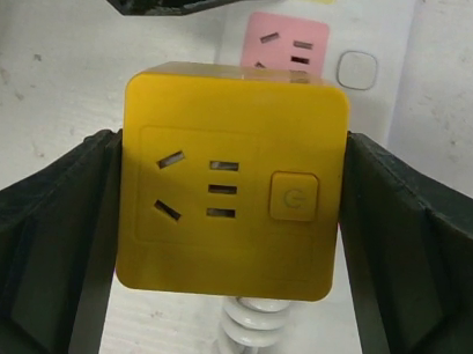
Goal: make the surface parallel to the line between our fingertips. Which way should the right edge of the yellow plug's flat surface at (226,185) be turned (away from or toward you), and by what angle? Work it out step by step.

Normal (right, down, forward): x=-0.02, y=0.26, z=-0.97
Line between the fingertips: x=1.00, y=0.00, z=0.00
Result: turn it 1 degree away from me

